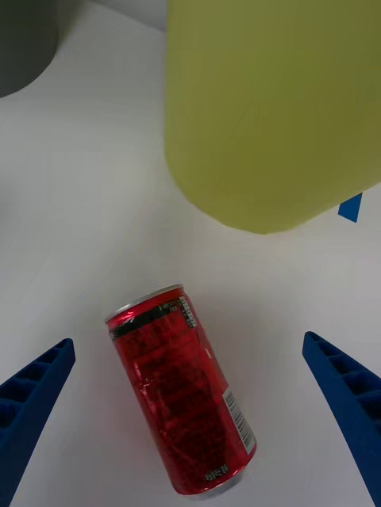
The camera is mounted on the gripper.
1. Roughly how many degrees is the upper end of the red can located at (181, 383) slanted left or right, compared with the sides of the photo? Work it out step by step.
Ends: upper (148, 295); lower (222, 491)
Result: 21° left
